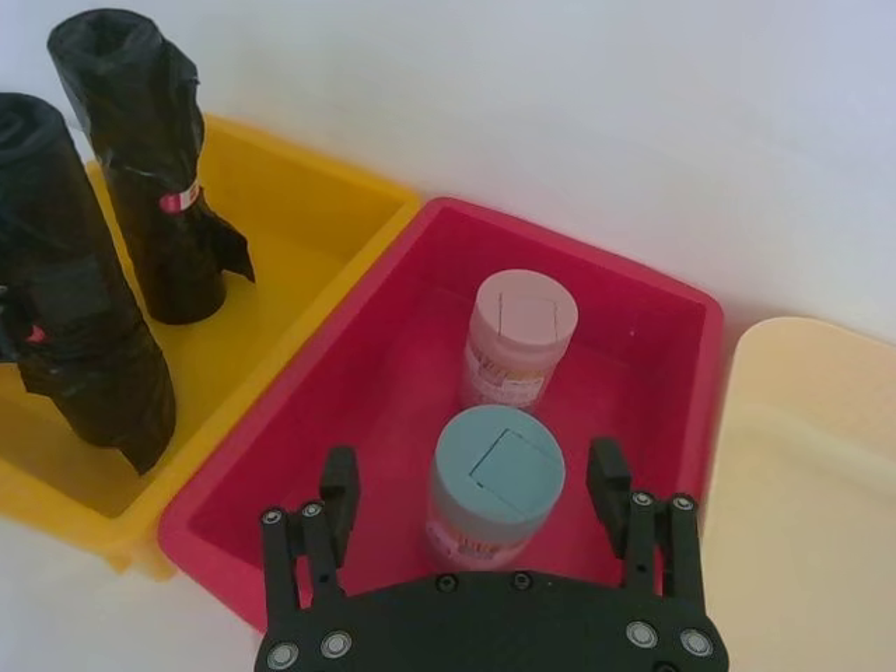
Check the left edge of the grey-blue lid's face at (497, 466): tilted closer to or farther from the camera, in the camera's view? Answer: Closer to the camera
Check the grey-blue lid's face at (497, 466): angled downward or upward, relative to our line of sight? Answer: Upward
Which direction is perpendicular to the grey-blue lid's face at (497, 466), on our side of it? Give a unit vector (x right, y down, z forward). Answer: (0.12, -0.61, -0.78)
